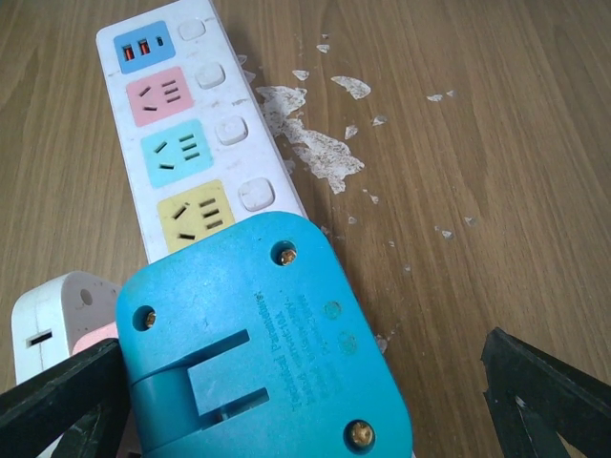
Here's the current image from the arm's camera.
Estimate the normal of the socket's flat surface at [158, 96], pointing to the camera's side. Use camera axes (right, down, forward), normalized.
x=-0.10, y=-0.35, z=-0.93
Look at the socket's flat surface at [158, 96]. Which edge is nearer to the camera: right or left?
right
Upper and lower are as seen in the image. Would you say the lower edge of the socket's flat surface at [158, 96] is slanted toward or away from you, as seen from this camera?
toward
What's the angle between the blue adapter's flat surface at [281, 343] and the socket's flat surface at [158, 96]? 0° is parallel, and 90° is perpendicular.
7°
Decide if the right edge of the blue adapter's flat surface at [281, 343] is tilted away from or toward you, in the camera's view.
toward
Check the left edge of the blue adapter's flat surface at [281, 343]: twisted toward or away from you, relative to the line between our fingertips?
away
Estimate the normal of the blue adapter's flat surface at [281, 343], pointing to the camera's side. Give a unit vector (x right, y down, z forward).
x=-0.21, y=-0.35, z=-0.91
